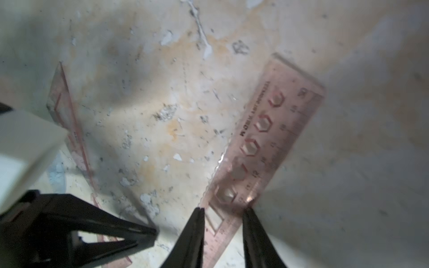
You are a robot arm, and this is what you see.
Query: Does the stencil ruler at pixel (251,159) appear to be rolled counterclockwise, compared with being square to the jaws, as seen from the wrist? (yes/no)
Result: no
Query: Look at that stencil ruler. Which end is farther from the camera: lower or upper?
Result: the lower end
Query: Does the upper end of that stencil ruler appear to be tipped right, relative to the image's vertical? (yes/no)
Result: yes
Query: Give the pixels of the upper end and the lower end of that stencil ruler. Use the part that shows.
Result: (300,63) and (198,264)
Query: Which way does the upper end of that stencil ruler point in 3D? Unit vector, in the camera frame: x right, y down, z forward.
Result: [0.36, -0.86, -0.36]
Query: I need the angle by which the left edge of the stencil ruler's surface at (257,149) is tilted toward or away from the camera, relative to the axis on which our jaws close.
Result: away from the camera by 22°
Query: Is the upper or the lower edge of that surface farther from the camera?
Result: the lower edge
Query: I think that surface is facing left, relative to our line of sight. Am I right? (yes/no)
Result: yes
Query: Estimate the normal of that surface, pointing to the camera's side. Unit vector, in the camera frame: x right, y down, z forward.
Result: [-0.42, 0.20, -0.88]
